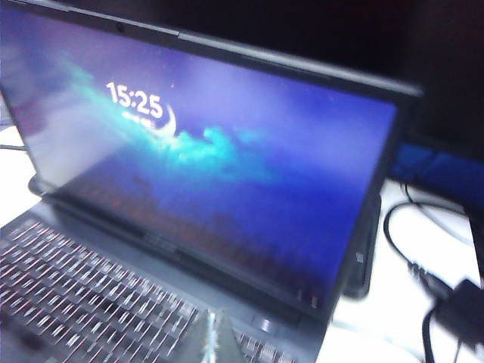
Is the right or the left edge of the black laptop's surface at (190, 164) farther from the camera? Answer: left
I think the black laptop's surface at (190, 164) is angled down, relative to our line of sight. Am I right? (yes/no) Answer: yes
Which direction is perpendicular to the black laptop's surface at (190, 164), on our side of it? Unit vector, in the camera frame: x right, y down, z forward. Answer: [-0.47, 0.57, -0.67]
